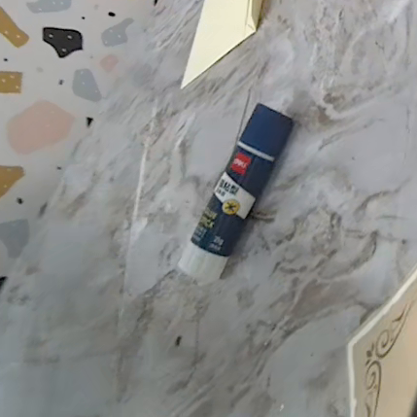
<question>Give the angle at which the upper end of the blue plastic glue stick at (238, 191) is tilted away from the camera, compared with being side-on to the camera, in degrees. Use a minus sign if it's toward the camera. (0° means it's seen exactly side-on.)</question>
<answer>-6</answer>
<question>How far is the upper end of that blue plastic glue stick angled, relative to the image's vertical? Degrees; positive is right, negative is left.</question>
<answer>26</answer>
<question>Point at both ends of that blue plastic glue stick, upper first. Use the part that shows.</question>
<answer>(277, 111) and (195, 278)</answer>
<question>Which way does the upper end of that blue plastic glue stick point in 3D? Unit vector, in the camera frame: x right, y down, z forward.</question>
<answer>x=0.43, y=-0.89, z=-0.14</answer>
